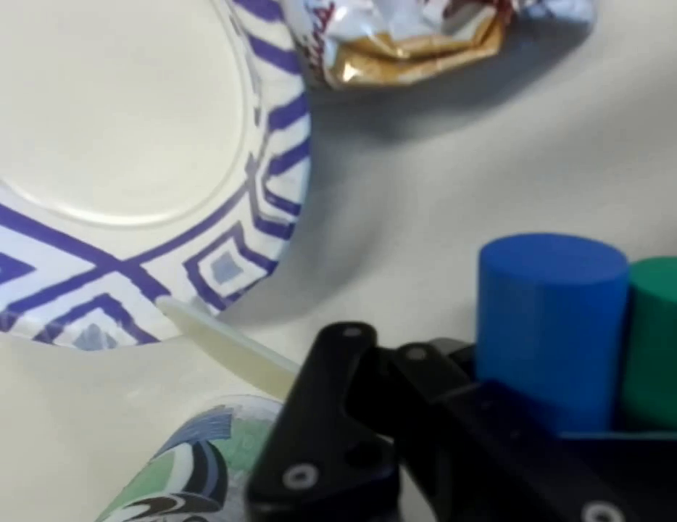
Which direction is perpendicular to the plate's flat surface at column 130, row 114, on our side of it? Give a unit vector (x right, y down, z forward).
(-0.22, 0.44, -0.87)

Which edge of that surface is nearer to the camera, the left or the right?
right

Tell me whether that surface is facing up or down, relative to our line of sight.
down

